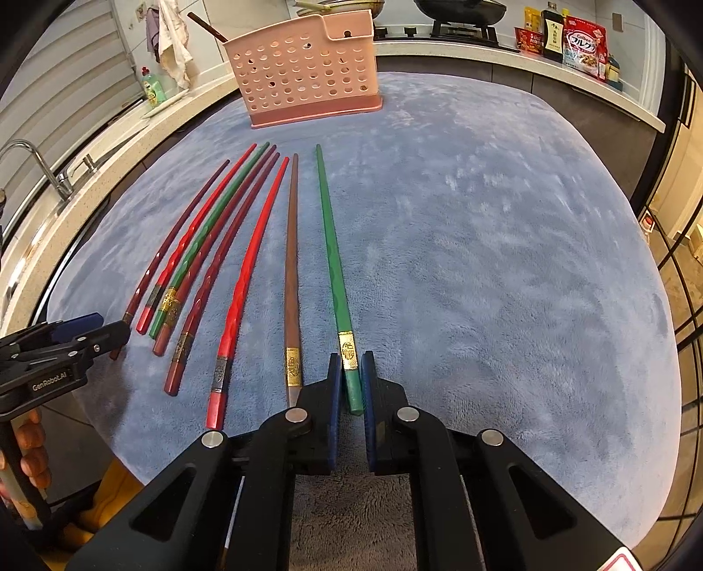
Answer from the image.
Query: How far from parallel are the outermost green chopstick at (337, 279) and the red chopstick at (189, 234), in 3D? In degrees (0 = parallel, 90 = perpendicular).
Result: 18 deg
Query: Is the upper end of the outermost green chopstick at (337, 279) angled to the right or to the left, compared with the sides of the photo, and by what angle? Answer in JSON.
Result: {"direction": "left", "degrees": 9}
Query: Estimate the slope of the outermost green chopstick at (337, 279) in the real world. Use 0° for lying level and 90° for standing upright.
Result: 0 deg
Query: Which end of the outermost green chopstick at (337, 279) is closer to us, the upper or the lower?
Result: lower
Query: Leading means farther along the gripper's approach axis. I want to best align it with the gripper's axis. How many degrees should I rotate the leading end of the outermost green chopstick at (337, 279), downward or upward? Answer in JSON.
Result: {"turn": "down", "degrees": 42}
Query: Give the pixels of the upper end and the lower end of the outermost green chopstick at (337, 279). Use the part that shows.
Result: (318, 144) and (359, 414)
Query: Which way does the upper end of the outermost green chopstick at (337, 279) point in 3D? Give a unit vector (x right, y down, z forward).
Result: [-0.15, -0.81, 0.57]
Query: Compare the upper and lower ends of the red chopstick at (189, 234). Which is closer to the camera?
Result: lower
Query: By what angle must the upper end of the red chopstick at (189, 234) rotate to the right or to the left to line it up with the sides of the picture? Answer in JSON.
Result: {"turn": "left", "degrees": 32}
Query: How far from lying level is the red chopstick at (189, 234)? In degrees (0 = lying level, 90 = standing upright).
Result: 0 deg
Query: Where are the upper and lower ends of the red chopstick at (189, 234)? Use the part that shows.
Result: (255, 144) and (139, 333)
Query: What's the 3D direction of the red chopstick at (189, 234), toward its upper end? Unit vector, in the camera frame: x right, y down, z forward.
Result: [0.16, -0.83, 0.53]
